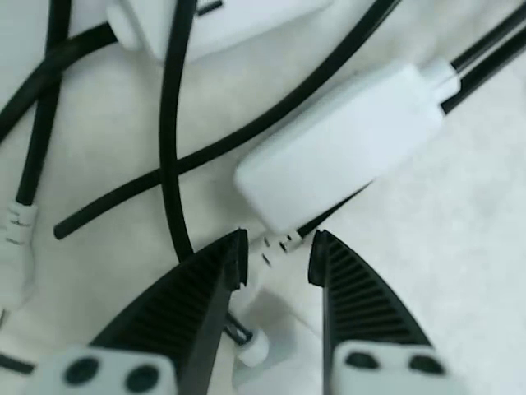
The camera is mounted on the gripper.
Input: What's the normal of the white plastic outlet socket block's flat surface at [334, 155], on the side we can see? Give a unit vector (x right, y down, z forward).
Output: x=-0.10, y=0.40, z=-0.91
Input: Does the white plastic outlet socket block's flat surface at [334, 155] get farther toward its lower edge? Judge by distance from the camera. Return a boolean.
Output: True
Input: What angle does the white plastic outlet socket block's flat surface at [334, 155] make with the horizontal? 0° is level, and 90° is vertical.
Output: 2 degrees
